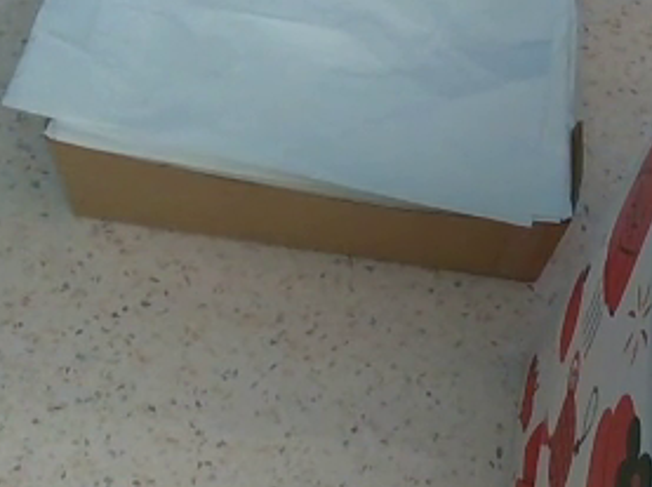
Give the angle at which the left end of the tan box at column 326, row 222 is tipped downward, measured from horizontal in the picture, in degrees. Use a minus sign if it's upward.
-9
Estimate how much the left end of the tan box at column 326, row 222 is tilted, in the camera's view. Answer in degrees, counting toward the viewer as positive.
-1
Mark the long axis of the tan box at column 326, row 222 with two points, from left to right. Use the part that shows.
column 46, row 177 and column 560, row 260
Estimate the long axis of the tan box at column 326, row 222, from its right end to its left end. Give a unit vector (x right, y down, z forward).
[-0.99, -0.14, 0.02]
